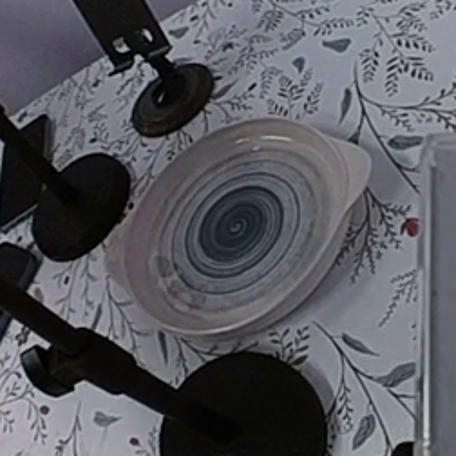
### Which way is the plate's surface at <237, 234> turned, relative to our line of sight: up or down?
Up

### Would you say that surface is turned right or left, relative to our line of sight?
Left

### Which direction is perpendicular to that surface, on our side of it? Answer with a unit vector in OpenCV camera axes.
x=-0.48, y=-0.53, z=-0.70

